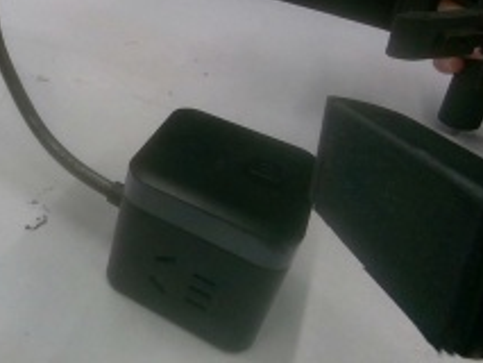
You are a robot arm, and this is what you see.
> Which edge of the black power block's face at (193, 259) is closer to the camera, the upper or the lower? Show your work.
Normal (right, down, forward): x=-0.23, y=0.51, z=-0.83
Result: the upper edge
